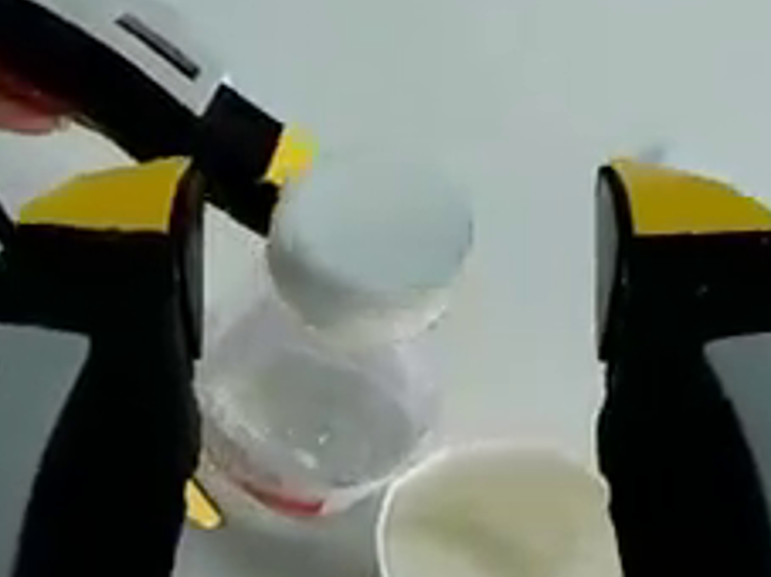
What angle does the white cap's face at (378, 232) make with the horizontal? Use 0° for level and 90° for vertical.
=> 4°
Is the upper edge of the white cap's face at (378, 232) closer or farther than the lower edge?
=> Farther
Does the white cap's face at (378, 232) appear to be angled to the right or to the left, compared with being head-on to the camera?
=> Right
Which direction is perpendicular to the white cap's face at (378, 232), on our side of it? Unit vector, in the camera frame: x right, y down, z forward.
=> [0.17, -0.44, -0.88]
